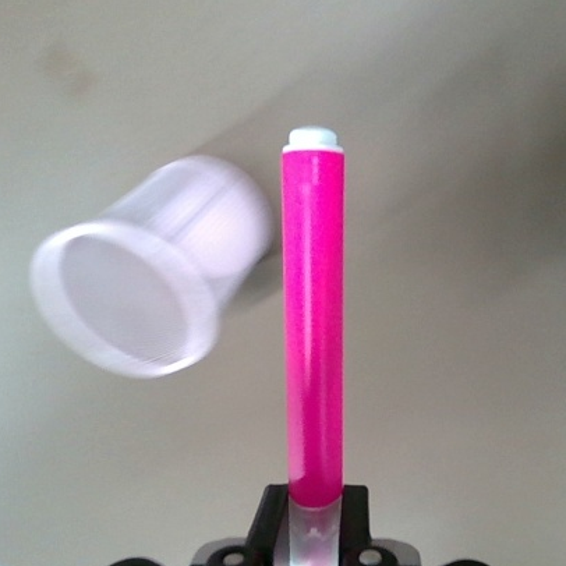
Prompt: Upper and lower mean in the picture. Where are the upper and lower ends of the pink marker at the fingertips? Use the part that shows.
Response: (x=309, y=127) and (x=316, y=508)

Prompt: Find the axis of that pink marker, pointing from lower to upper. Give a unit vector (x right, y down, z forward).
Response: [-0.03, -0.98, -0.17]

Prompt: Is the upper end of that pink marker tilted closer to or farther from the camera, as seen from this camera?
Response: closer

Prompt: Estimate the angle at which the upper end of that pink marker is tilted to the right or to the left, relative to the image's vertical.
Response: left by 1 degree

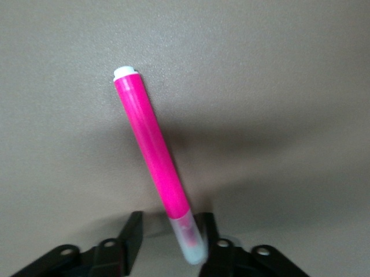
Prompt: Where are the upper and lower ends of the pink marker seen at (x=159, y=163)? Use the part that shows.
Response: (x=123, y=66) and (x=197, y=263)

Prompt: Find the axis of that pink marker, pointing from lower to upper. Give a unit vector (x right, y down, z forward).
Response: [-0.32, -0.93, -0.19]

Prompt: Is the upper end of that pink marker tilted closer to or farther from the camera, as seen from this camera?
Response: closer

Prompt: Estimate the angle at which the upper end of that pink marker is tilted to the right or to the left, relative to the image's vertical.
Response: left by 21 degrees

